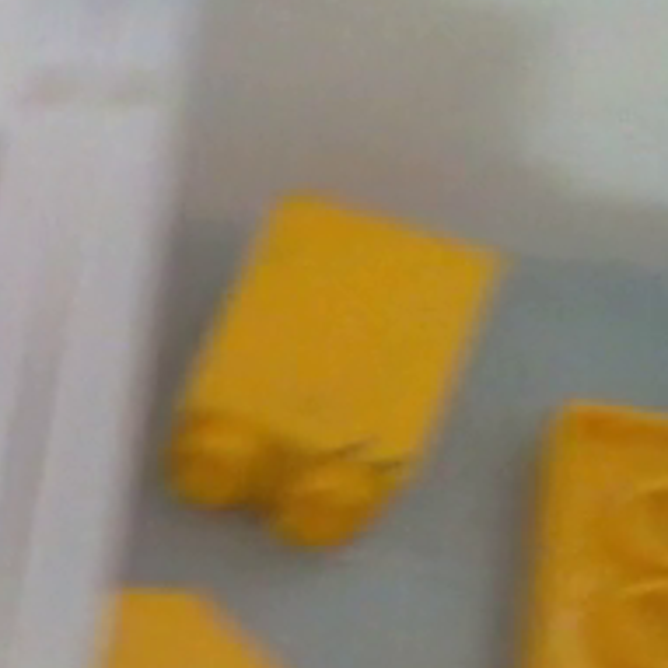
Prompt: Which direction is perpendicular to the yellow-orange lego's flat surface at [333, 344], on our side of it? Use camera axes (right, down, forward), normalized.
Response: (0.22, -0.40, -0.89)

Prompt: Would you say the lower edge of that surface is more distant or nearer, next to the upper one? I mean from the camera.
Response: nearer

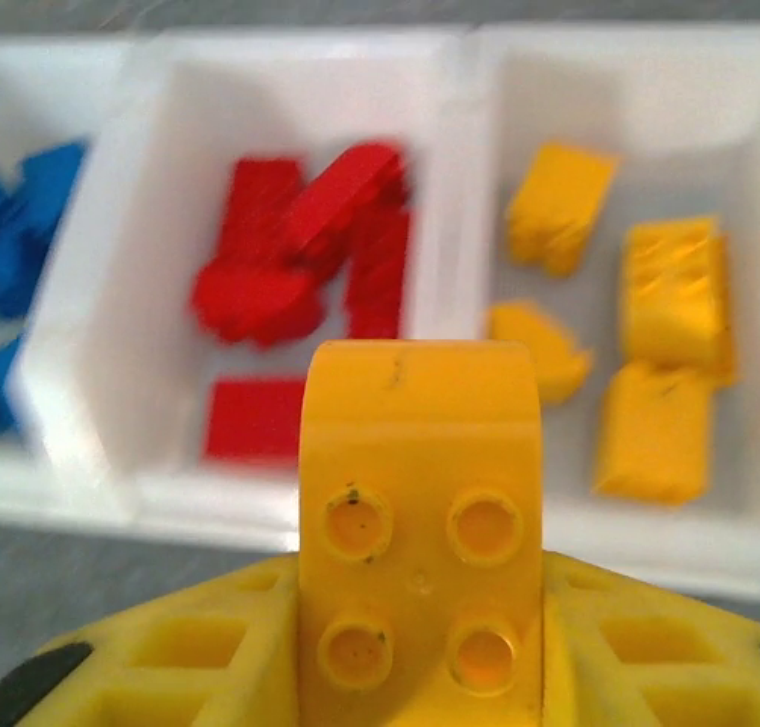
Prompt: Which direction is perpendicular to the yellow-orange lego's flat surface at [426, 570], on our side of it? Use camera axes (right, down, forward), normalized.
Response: (-0.07, -0.02, -1.00)

